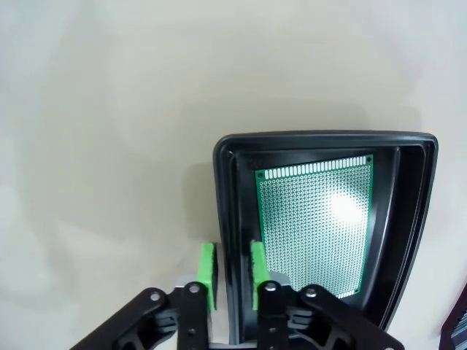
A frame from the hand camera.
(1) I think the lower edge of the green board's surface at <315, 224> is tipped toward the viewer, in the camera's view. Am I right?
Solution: nope
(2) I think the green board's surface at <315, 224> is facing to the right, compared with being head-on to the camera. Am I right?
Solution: yep
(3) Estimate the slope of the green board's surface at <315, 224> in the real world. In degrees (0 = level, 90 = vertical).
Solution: 0 degrees
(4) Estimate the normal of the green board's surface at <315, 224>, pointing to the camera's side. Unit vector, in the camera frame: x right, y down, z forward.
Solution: (0.09, 0.28, -0.95)
